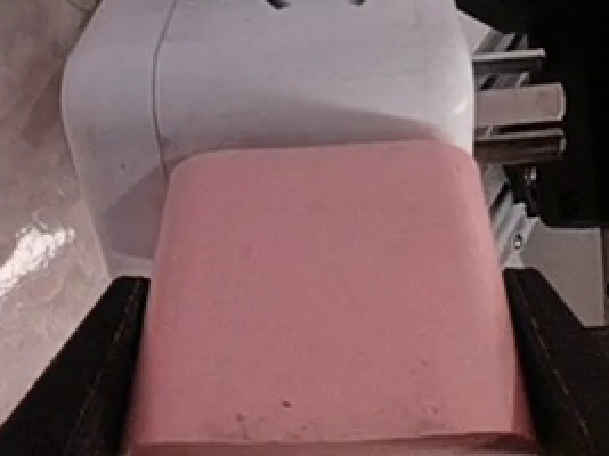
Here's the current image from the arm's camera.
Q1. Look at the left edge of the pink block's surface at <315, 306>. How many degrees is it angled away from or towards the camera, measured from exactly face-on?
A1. away by 6 deg

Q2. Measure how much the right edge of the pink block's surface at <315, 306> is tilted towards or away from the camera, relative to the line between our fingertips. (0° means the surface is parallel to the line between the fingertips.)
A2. towards by 4 deg

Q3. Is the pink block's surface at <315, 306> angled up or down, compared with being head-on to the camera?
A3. up

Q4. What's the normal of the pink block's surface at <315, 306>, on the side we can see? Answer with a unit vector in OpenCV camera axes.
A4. x=-0.10, y=-0.65, z=-0.75

